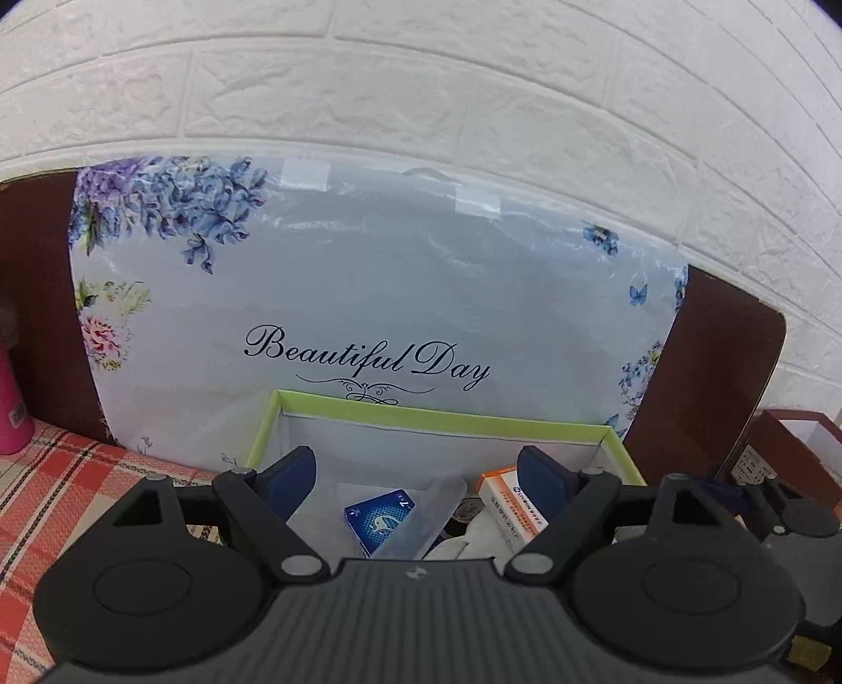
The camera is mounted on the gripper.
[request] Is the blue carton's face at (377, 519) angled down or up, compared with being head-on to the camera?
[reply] up
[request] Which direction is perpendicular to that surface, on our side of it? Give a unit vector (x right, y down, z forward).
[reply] x=0.17, y=-0.87, z=-0.46
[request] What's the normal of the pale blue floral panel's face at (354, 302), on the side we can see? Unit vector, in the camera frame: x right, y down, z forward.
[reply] x=0.09, y=0.42, z=-0.90
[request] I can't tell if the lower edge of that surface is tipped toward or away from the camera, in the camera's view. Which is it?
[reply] away from the camera
